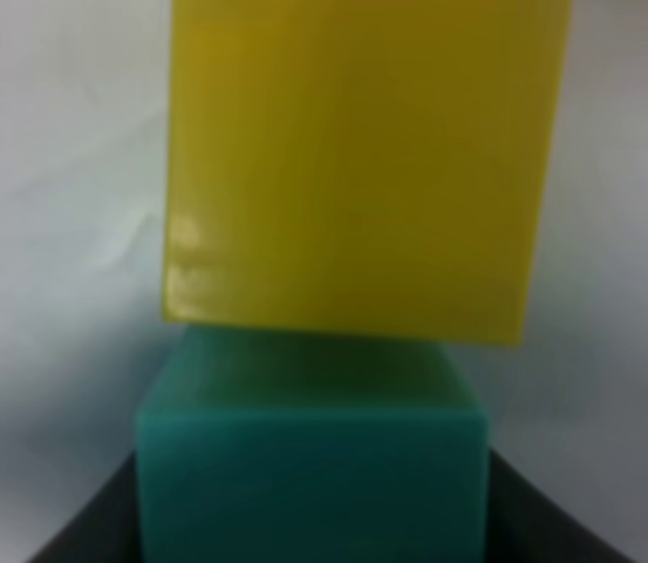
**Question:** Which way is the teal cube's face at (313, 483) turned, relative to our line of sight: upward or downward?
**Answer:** Down

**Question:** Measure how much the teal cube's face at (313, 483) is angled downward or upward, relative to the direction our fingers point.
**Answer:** 11 deg up

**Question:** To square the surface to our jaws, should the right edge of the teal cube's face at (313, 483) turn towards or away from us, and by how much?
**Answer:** Turn it 1 deg away from us

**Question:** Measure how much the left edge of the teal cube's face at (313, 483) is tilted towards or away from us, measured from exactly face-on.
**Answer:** 3 deg towards

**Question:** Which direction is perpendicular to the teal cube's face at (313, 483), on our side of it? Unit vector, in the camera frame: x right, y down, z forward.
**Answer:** [0.06, 0.19, -0.98]

